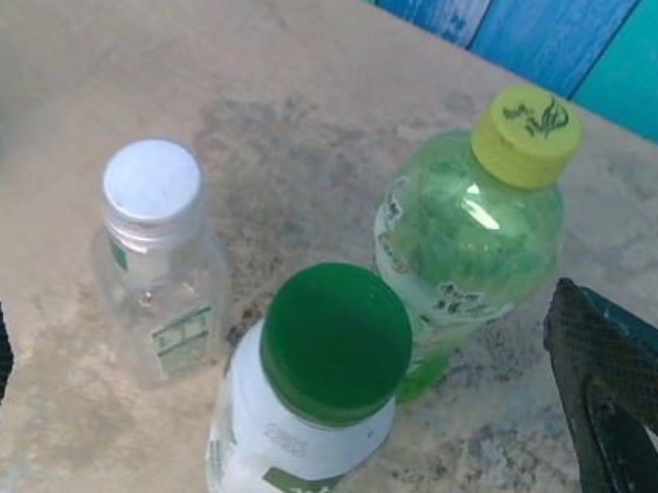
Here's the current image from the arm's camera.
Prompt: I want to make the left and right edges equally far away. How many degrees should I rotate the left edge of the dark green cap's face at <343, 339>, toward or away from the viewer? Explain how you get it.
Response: Normal (right, down, forward): [0.17, -0.43, -0.89]
Result: turn it 12 deg away from the viewer

